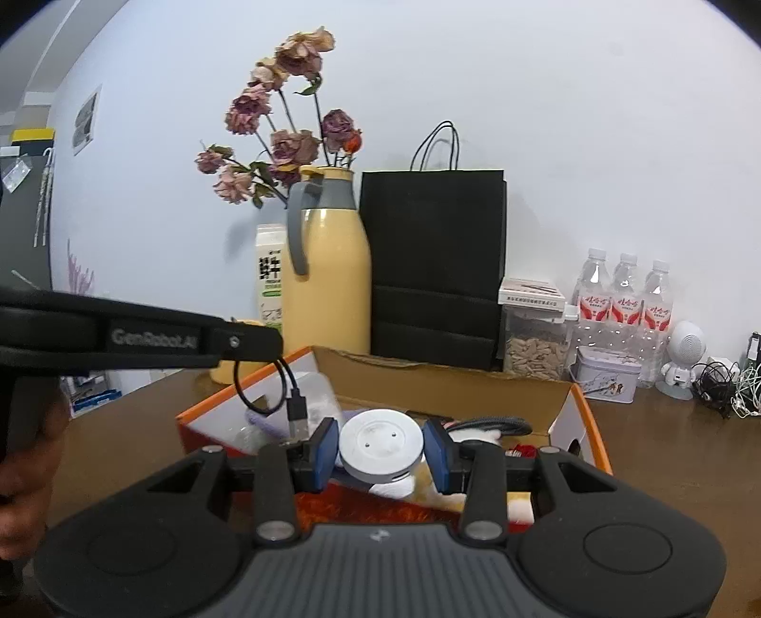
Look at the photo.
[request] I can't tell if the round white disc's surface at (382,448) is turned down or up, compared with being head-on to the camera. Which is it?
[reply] up
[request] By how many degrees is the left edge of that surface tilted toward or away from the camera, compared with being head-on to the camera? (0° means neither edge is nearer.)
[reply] toward by 4 degrees
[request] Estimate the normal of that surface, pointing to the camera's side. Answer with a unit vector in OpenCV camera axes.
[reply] (0.05, -0.80, -0.60)
